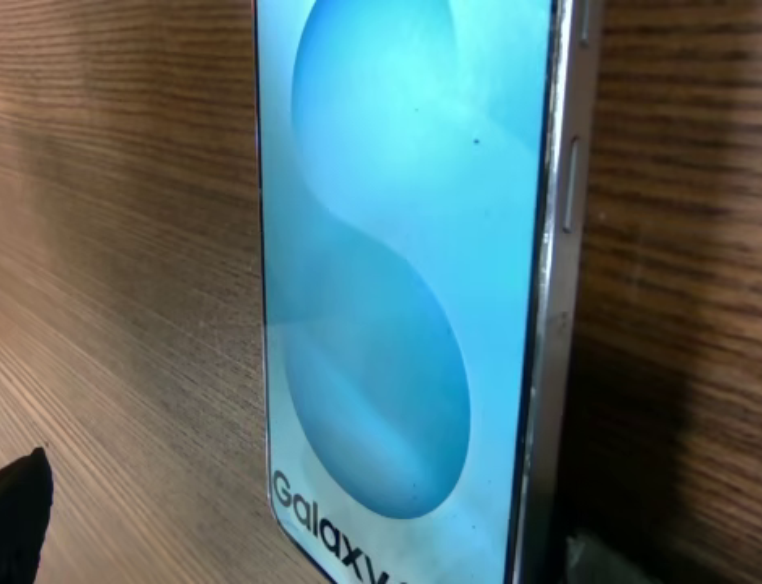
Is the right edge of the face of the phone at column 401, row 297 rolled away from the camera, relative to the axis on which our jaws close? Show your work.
Normal (right, down, forward): (-0.60, 0.18, -0.78)
Line between the fingertips: (0.98, 0.01, 0.20)
Result: no
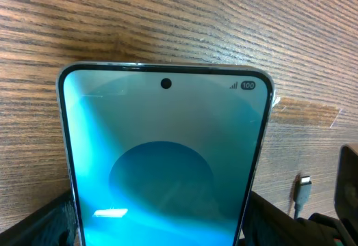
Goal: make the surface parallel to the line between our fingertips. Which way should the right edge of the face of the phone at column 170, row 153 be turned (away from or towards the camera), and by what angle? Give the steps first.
Normal (right, down, forward): (0.13, 0.39, -0.91)
Line between the fingertips: (1.00, 0.01, 0.07)
Result: turn it towards the camera by 4 deg
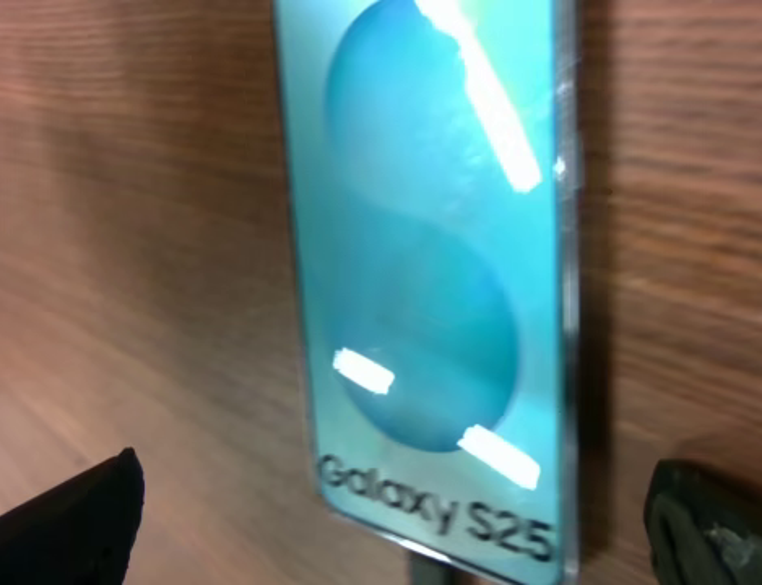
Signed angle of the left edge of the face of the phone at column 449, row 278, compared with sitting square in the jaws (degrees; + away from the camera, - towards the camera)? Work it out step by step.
Normal (right, down, forward): (-0.61, 0.16, -0.78)
Line between the fingertips: (1.00, 0.01, -0.03)
Result: 35
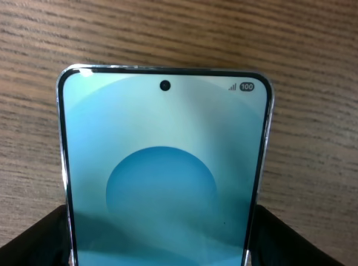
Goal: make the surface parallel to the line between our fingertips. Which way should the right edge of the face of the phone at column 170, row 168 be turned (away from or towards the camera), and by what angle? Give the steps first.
Normal (right, down, forward): (0.10, 0.24, -0.97)
Line between the fingertips: (1.00, 0.01, 0.07)
Result: turn it towards the camera by 2 deg
